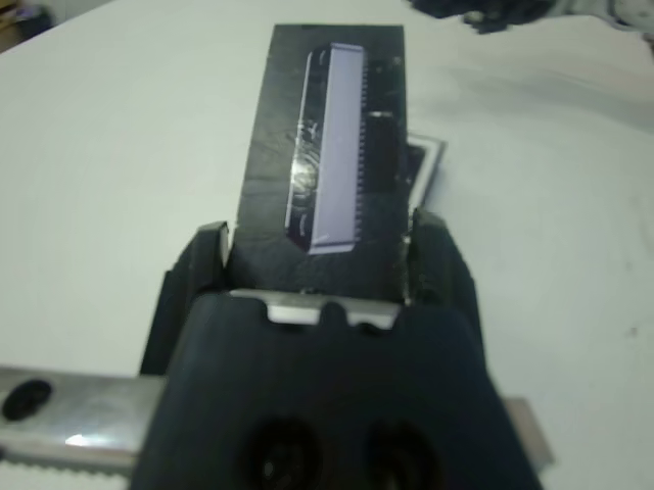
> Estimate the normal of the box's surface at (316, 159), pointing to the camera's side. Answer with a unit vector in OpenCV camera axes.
[0.00, -0.38, -0.93]
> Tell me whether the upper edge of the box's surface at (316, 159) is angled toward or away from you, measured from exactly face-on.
away
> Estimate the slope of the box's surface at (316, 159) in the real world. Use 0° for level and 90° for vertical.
12°
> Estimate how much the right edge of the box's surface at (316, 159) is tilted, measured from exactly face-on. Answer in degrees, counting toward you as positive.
3
